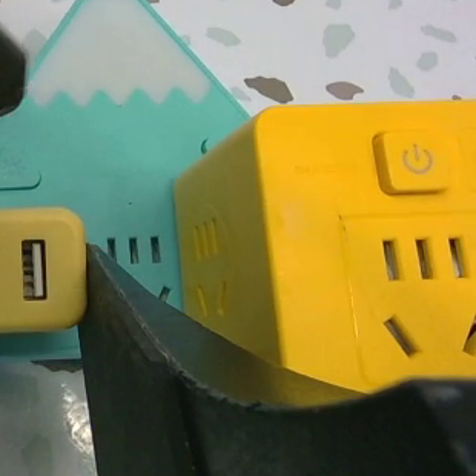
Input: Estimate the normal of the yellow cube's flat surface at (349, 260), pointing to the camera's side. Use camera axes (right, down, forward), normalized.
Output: (0.35, -0.17, -0.92)
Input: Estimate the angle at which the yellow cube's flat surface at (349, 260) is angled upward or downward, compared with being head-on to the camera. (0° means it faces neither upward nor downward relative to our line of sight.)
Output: up by 9 deg
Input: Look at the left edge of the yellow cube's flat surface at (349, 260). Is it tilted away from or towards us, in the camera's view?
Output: towards
